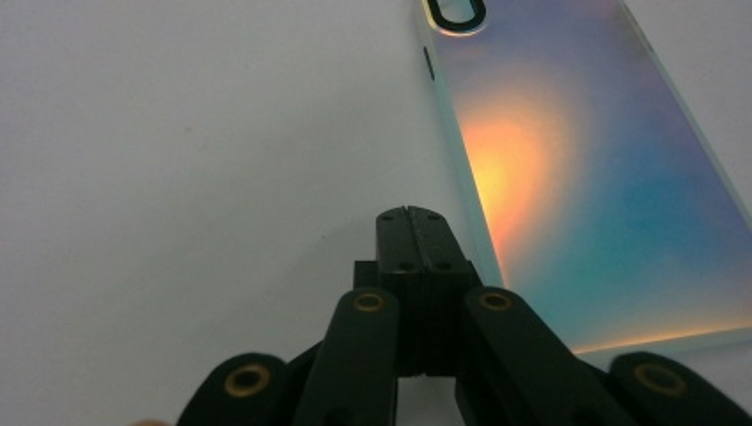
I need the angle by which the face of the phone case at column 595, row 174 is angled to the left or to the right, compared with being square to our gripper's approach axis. 3 deg to the left
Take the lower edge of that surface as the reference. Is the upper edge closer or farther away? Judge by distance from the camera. farther away
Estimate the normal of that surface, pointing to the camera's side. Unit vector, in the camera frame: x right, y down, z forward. x=-0.04, y=-0.40, z=-0.92
